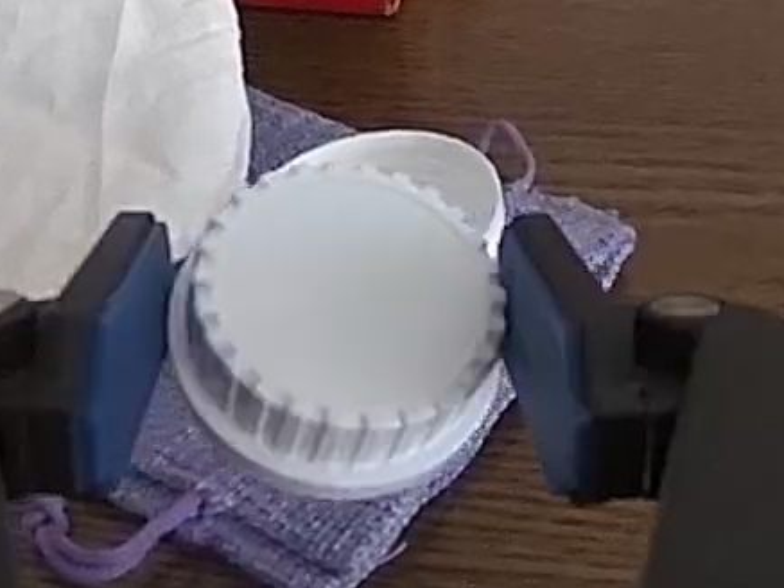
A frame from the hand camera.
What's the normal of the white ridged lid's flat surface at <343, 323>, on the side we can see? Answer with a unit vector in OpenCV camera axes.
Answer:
x=0.05, y=-0.56, z=-0.83
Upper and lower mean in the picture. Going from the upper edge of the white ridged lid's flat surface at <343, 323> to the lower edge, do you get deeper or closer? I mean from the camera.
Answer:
closer
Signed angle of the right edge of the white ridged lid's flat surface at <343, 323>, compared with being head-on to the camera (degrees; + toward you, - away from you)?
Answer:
-1
